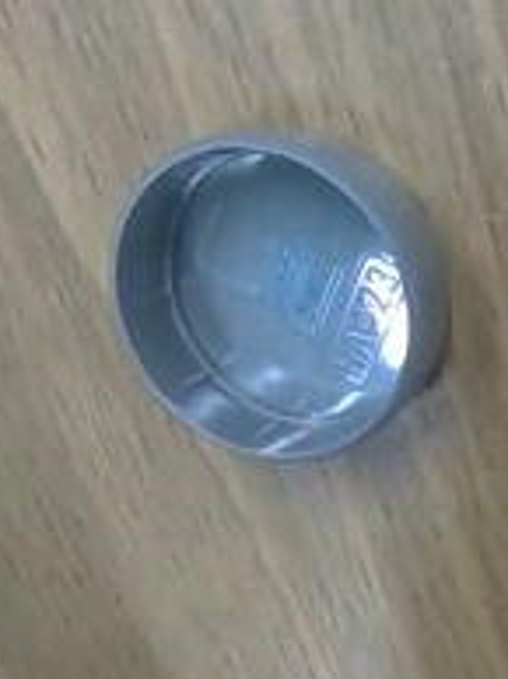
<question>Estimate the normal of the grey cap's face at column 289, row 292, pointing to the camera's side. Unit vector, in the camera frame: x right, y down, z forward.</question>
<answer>x=-0.32, y=0.12, z=-0.94</answer>
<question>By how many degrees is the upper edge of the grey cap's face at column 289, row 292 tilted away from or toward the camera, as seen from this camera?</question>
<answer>toward the camera by 5°</answer>
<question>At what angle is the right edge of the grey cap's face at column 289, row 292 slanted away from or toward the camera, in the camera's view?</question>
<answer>toward the camera by 17°</answer>
